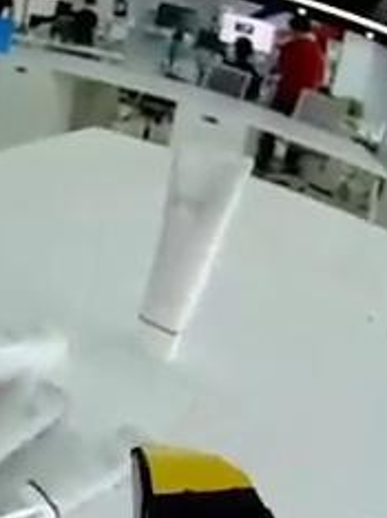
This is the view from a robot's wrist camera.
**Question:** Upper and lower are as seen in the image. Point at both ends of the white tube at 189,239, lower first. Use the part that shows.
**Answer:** 161,330 and 214,148

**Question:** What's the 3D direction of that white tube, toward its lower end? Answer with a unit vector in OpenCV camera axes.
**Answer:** [-0.28, 0.89, 0.35]

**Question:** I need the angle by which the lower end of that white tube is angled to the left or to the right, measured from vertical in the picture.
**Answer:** to the left by 16°

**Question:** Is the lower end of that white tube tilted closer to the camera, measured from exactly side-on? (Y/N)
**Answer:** N

